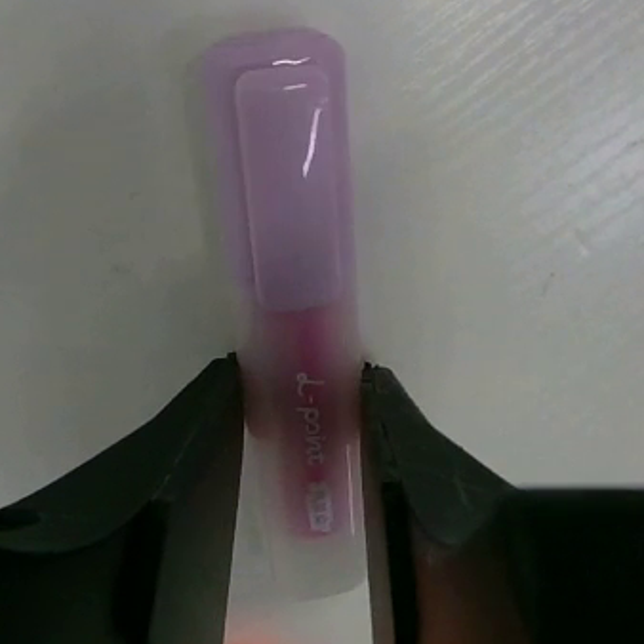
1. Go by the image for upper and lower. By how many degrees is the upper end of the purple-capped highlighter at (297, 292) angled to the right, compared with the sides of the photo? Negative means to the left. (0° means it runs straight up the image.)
-5
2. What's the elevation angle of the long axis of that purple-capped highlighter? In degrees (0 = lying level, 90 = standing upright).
0°
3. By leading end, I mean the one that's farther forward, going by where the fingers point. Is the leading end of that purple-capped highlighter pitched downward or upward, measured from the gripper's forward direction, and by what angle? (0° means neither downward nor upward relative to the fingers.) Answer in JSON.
{"direction": "up", "degrees": 65}
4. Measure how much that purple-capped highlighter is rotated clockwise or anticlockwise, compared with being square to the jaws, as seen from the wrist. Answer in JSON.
{"direction": "anticlockwise", "degrees": 3}
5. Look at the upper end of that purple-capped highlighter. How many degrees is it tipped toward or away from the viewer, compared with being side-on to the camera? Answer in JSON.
{"direction": "toward", "degrees": 29}
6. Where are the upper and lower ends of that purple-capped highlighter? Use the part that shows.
(274, 32) and (321, 553)
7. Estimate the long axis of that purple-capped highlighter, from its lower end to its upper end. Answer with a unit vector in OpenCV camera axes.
x=-0.07, y=-0.88, z=-0.47
